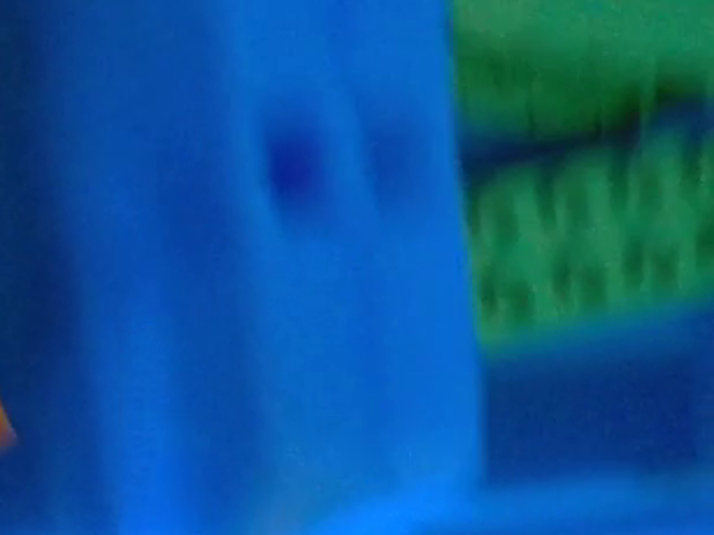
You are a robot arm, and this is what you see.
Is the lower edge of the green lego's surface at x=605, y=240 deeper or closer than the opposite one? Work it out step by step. Normal (right, down, forward): [0.45, -0.19, -0.87]
Result: closer
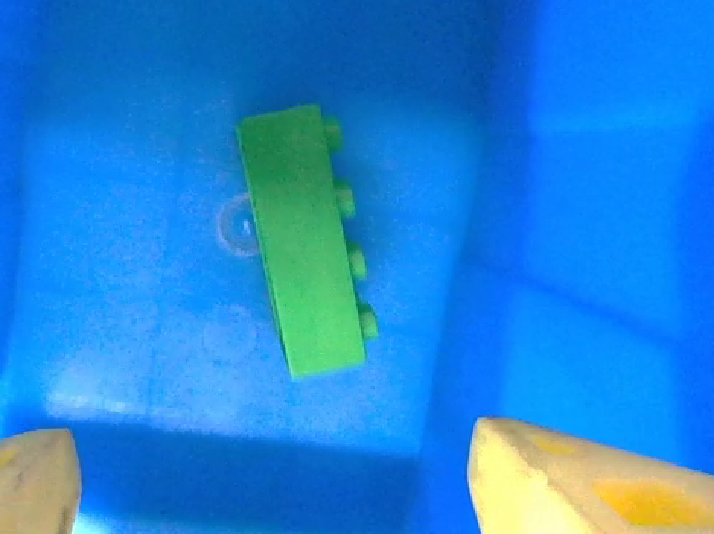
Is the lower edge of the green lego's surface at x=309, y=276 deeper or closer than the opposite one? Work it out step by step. Normal (right, down, forward): [0.20, 0.28, -0.94]
Result: deeper
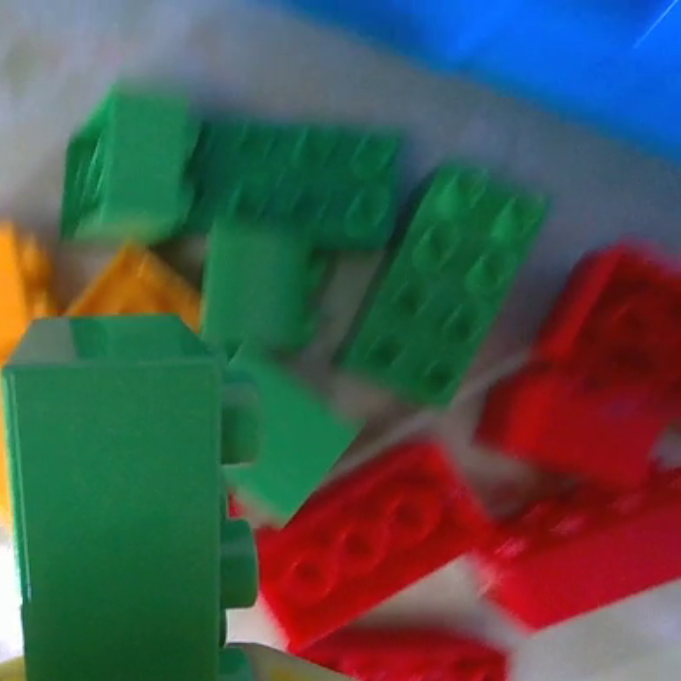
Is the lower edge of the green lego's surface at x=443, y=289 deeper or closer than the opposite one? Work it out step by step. Normal (right, down, forward): [0.20, -0.07, -0.98]
Result: closer
